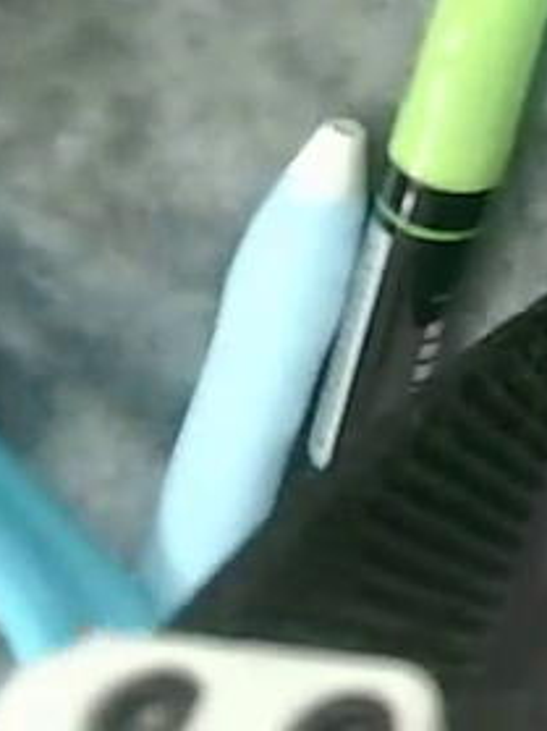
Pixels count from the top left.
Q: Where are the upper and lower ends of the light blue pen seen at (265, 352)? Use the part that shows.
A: (343, 120) and (178, 613)
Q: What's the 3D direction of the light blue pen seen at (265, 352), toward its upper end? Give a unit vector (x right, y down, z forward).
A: [0.21, -0.75, -0.63]
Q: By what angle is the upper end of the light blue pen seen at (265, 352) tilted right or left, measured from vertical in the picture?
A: 19 deg right
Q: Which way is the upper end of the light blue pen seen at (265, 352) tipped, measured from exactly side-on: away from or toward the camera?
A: toward
